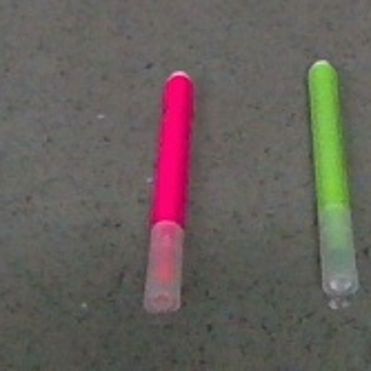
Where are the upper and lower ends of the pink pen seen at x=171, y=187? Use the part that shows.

x=179, y=71 and x=161, y=312

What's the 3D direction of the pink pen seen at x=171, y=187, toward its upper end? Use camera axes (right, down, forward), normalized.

(0.04, -0.80, 0.59)

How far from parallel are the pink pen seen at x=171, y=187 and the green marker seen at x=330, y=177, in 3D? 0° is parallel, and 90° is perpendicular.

1°.

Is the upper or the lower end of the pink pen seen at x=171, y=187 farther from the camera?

Upper.

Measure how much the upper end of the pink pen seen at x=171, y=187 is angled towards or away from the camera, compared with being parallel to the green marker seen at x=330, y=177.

0°.

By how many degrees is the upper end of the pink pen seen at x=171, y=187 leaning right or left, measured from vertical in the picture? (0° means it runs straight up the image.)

Right by 4°.

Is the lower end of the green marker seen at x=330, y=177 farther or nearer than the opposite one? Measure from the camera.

Nearer.

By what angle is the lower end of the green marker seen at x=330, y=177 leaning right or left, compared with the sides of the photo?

Right by 5°.

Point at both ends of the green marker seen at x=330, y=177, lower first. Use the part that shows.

x=342, y=305 and x=320, y=60

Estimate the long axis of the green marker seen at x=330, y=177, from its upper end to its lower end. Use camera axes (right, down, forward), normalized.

(-0.05, 0.80, -0.60)

